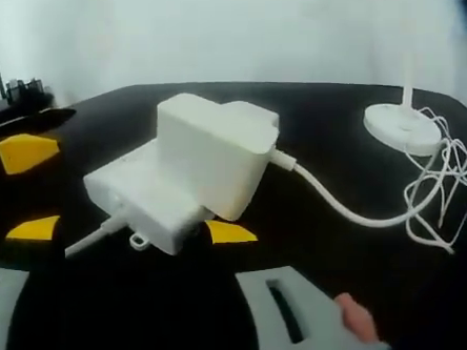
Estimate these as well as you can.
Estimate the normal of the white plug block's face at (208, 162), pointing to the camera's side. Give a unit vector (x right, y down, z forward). [-0.44, 0.50, -0.74]
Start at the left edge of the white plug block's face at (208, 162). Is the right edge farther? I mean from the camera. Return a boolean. false
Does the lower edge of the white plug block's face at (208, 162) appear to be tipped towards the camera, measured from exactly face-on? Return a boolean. false
